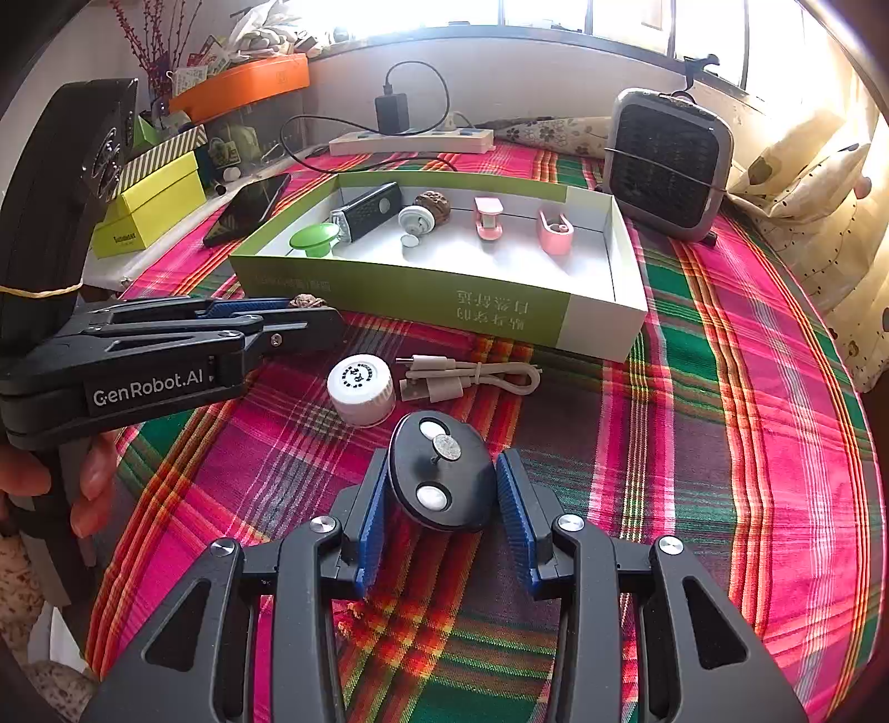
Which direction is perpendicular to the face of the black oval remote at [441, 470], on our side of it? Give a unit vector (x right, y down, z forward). (0.41, -0.61, -0.68)
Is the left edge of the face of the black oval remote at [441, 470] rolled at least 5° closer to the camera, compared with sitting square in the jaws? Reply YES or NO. YES
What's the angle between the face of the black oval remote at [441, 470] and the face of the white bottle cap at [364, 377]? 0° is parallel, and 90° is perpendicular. 26°
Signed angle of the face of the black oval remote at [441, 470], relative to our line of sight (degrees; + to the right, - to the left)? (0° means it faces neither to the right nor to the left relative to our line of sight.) 26
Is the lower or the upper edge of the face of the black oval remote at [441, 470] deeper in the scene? upper
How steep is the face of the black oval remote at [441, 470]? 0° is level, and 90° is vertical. 27°
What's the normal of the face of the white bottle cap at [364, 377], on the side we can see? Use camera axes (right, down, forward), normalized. (-0.03, -0.66, -0.75)
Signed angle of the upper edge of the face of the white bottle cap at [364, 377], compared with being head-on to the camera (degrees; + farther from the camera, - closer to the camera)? 39
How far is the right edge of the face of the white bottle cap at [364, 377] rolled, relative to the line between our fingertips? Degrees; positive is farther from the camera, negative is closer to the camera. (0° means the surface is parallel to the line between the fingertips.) -2
